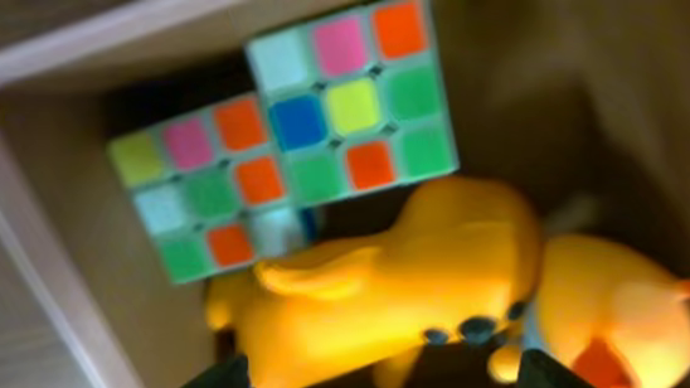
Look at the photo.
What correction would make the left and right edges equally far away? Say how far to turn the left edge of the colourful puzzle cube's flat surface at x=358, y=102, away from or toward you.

turn it 5° toward me

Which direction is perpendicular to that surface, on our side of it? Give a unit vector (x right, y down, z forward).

x=-0.11, y=0.24, z=-0.96

